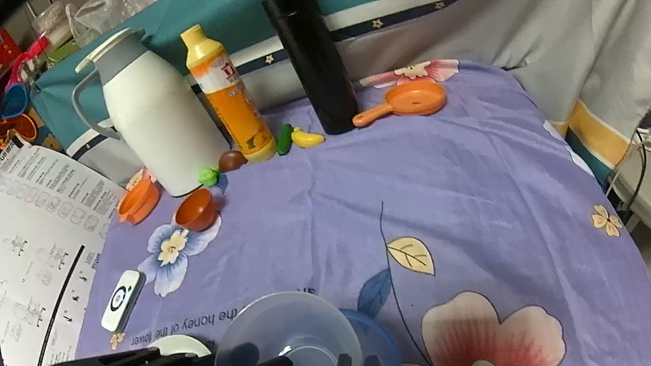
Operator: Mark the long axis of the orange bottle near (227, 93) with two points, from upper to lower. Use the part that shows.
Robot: (189, 28) and (266, 160)
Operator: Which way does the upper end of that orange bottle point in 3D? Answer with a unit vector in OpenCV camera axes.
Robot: x=-0.35, y=-0.74, z=-0.57
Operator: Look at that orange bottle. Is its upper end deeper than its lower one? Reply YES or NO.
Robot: NO
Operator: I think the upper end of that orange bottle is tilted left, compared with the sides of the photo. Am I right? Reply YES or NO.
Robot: YES
